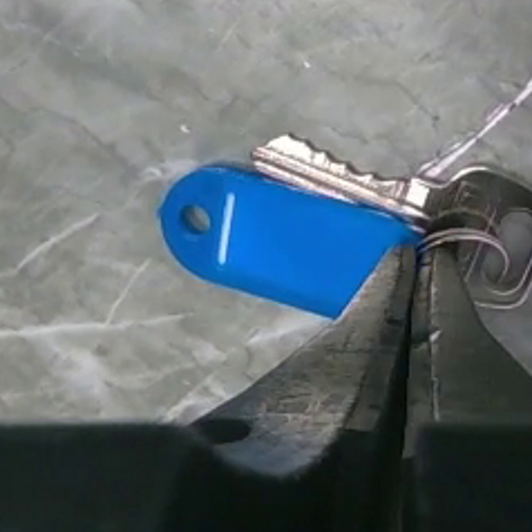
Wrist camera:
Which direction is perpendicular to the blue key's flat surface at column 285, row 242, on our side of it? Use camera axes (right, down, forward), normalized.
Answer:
[-0.32, 0.39, -0.86]
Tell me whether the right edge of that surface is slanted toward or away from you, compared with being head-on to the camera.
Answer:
toward
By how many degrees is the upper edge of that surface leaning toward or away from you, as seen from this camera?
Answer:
23 deg toward
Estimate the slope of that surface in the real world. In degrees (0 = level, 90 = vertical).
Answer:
5 deg
